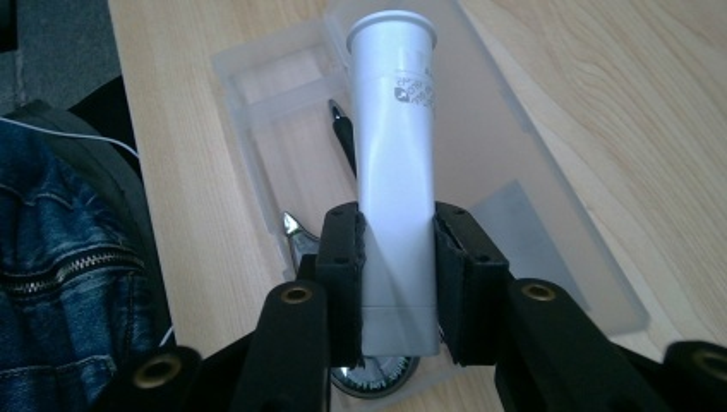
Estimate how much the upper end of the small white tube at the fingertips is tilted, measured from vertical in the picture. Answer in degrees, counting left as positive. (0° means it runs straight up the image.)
2

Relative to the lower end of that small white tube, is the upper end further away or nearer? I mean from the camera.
Further away.

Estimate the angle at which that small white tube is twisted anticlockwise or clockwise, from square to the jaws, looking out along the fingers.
Anticlockwise by 2 deg.

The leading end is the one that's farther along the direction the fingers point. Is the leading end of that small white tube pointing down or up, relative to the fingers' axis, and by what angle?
Up by 65 deg.

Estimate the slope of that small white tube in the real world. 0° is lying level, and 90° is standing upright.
9 deg.

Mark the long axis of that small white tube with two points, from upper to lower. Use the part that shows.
<389, 10> and <402, 354>

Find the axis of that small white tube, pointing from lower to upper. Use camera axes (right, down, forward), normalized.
[-0.03, -0.99, 0.12]

